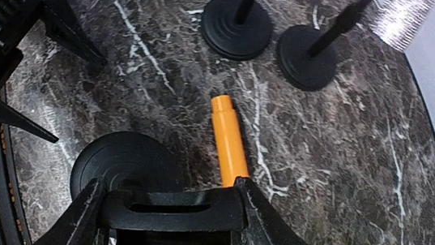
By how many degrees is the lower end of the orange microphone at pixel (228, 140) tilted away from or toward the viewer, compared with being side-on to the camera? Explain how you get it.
Ends: lower (236, 185); upper (220, 95)
Axis, upper to lower (right, down, forward): (0.18, 0.97, -0.17)
Result: 6 degrees toward
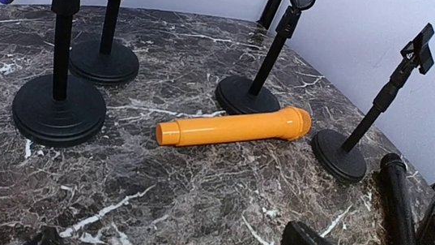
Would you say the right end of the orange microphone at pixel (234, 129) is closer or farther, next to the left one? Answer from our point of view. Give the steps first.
Ends: right (311, 121); left (156, 135)
Axis, left to right (right, down, forward): (0.86, -0.05, 0.50)
Result: Farther
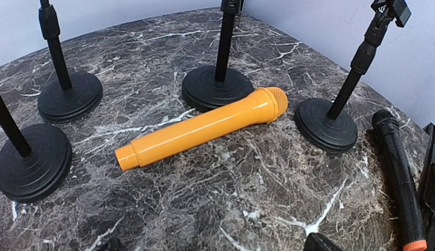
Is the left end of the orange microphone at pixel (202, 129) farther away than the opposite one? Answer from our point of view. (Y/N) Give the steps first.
Ends: left (118, 161); right (286, 96)
Axis, right to left (right, down, forward): (-0.86, 0.33, -0.39)
Result: N
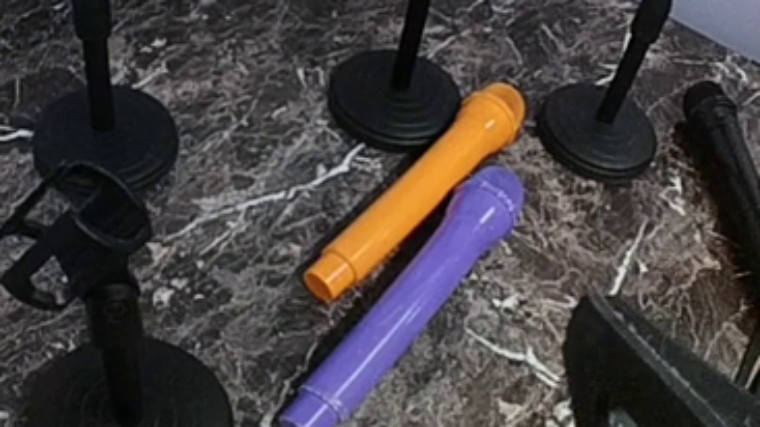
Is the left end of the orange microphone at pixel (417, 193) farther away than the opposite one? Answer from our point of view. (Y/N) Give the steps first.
Ends: left (312, 292); right (517, 90)
Axis, right to left (right, down, forward): (-0.62, 0.59, -0.52)
Result: N
